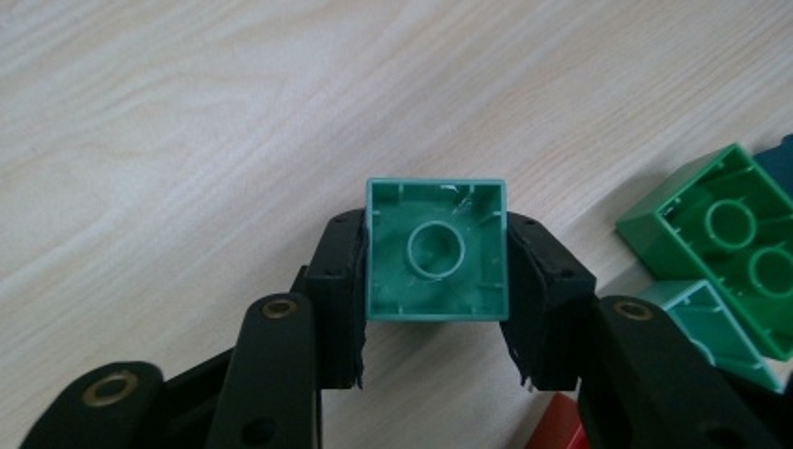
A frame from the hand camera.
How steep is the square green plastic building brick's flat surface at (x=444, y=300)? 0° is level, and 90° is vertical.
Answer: 5 deg
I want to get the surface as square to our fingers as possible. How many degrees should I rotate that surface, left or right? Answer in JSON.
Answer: {"turn": "left", "degrees": 3}
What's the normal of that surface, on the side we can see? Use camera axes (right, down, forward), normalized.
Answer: [0.04, -0.24, -0.97]
